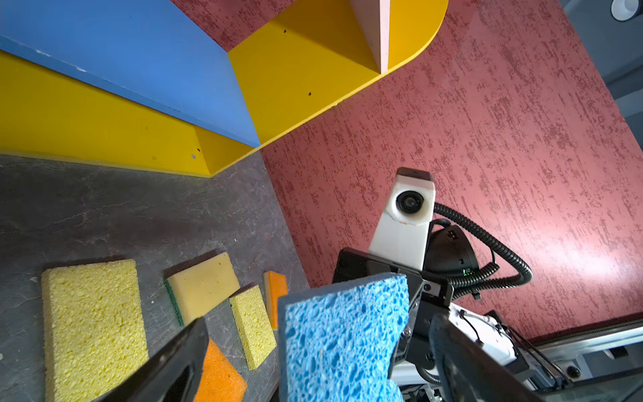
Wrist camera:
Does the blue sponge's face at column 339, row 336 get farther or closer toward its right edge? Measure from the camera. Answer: Farther.
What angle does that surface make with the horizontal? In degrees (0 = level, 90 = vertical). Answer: 46 deg.
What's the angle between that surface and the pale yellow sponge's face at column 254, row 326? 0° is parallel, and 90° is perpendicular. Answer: 46 deg.
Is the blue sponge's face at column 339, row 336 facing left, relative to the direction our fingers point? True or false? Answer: False.
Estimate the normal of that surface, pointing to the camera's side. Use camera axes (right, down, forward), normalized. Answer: (0.48, -0.11, -0.87)
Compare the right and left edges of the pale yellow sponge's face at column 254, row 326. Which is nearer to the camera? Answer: Left.
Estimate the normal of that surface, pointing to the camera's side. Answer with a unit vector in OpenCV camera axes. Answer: (0.88, -0.40, -0.27)
